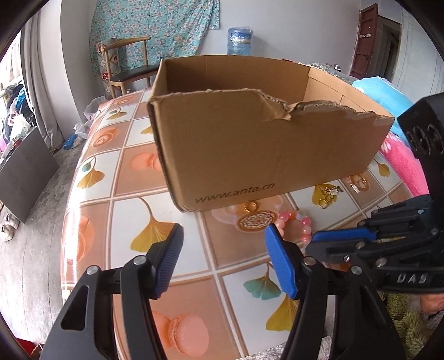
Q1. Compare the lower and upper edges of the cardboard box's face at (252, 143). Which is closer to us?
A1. upper

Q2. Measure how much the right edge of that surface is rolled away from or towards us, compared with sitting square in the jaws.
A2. 16 degrees away

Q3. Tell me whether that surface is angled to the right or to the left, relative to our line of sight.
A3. right

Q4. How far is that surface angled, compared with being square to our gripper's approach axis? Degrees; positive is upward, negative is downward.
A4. -36

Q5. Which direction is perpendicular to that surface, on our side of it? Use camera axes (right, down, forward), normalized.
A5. (0.28, 0.73, -0.62)

